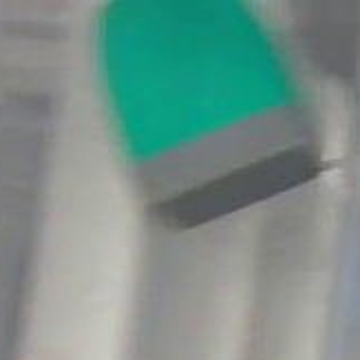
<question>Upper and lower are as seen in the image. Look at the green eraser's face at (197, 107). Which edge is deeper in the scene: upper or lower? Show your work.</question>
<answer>Normal (right, down, forward): x=-0.44, y=-0.29, z=-0.85
Result: The upper edge</answer>
